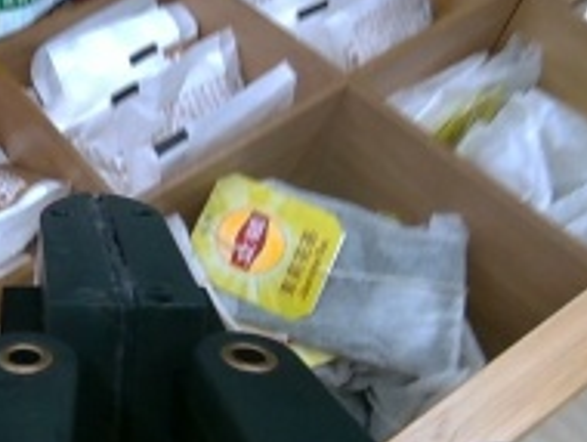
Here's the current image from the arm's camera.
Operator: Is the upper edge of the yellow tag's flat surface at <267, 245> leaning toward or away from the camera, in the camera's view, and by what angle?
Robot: 14 degrees away from the camera
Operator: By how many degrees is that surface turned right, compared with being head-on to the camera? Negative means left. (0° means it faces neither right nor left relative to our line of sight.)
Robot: 12
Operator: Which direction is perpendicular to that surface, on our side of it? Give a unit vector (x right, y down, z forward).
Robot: [0.24, -0.27, -0.93]
